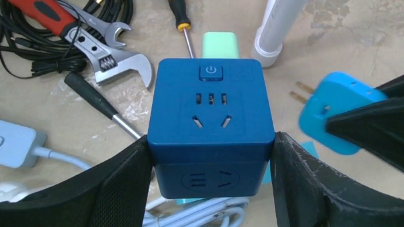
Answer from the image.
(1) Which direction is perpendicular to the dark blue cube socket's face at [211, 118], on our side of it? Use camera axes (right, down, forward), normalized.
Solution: x=-0.01, y=-0.59, z=-0.81
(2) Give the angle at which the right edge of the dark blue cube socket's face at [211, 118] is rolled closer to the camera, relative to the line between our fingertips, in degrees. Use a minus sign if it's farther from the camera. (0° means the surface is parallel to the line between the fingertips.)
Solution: -3
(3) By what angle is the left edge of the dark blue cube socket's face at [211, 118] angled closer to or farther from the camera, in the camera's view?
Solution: 1° closer
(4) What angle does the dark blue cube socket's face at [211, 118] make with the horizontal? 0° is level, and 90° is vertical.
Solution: 24°
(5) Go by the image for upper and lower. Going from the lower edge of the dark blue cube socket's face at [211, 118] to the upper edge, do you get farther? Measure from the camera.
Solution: yes
